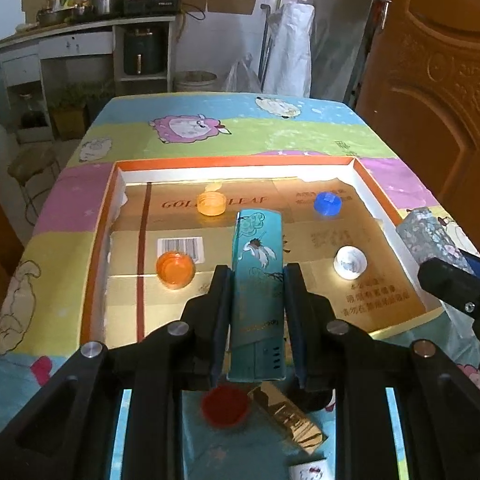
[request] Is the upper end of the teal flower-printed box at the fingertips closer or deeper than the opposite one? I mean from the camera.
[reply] deeper
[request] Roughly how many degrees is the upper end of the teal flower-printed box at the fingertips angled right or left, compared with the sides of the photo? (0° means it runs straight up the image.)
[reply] 0 degrees
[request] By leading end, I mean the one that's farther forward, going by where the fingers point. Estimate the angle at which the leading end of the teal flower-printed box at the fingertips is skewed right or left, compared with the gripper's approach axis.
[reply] 0 degrees
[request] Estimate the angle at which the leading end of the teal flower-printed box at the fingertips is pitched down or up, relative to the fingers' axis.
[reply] 36 degrees up
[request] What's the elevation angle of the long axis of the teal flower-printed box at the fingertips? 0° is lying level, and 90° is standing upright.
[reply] 12 degrees
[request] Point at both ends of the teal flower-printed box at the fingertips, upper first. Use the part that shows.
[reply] x=258, y=209 and x=257, y=382
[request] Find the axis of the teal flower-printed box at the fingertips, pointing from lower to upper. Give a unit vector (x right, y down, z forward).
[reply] (0.04, -0.86, 0.50)
